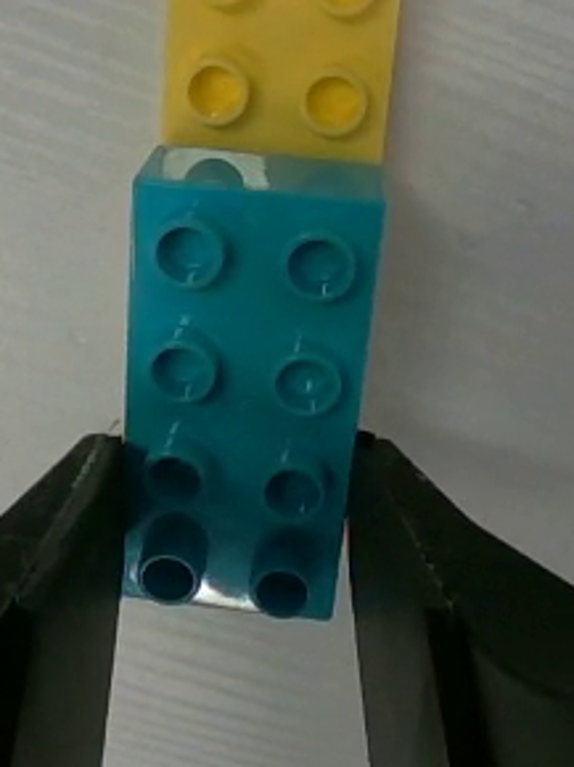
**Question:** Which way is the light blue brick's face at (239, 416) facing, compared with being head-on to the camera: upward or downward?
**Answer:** down

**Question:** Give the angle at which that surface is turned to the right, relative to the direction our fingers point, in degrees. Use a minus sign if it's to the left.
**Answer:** -4

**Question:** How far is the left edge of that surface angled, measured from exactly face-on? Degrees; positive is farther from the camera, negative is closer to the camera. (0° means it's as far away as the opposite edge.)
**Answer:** 5

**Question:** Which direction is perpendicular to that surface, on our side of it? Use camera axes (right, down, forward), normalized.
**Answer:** x=-0.03, y=0.40, z=-0.92

